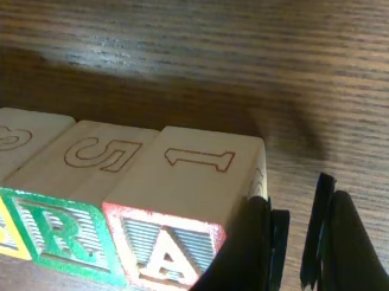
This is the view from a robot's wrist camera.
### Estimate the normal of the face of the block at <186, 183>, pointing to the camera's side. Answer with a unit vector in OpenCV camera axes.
[-0.13, -0.76, -0.63]

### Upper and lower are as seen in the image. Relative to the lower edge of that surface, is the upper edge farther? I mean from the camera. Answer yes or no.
Yes.

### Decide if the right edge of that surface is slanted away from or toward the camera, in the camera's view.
Toward the camera.

